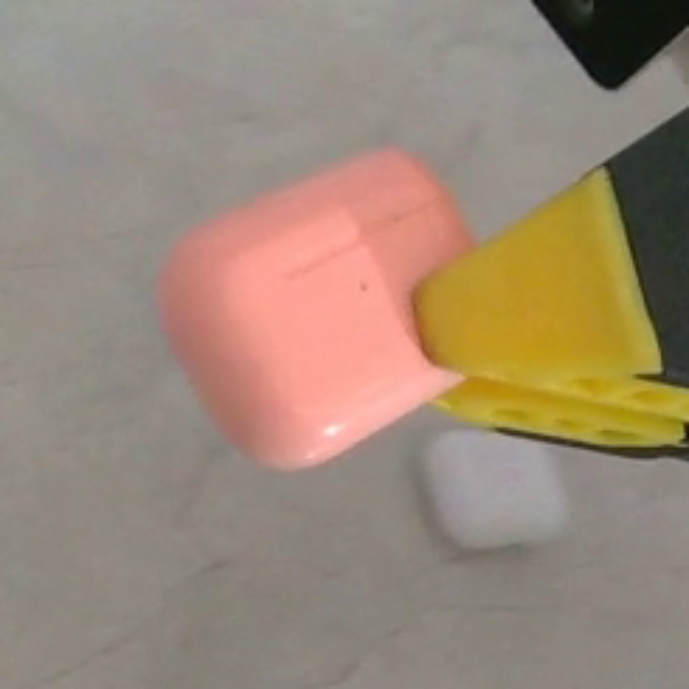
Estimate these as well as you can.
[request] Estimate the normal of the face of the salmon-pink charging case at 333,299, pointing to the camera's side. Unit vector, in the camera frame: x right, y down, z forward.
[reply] [0.44, -0.25, -0.86]
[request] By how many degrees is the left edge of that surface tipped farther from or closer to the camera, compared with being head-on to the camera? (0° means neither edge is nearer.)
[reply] closer by 26 degrees
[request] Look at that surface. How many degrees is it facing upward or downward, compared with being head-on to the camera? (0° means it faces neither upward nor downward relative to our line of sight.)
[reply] up by 18 degrees
